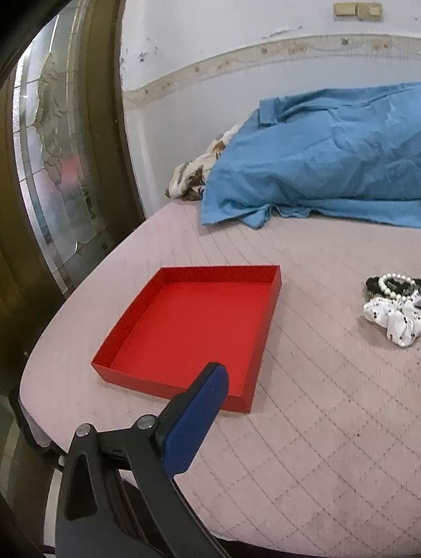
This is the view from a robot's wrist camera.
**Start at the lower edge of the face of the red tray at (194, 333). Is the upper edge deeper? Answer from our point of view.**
yes

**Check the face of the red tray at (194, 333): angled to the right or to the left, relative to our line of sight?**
left

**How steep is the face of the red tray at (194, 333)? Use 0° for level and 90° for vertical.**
1°

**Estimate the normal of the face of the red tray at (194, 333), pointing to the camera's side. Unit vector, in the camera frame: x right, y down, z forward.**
(-0.27, -0.81, -0.53)

